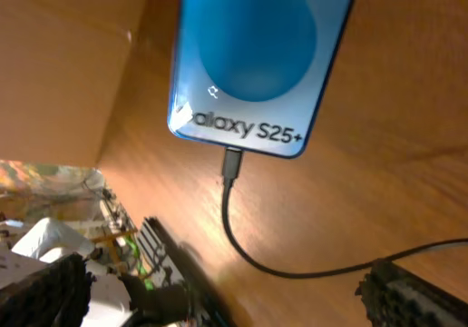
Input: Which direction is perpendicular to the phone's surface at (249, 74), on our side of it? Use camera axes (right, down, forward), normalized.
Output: [-0.11, 0.45, -0.89]
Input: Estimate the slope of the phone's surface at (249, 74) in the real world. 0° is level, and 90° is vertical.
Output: 47 degrees.
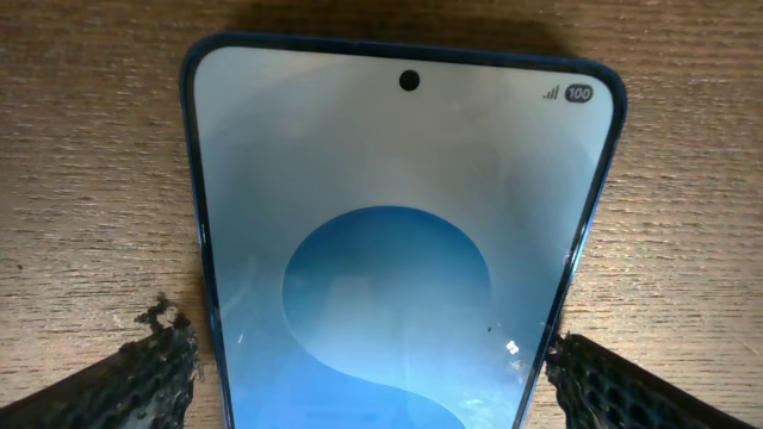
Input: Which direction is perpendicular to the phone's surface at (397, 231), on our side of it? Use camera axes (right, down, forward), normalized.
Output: [0.03, 0.41, -0.91]
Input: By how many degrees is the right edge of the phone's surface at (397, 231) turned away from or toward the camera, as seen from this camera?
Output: 4 degrees away.
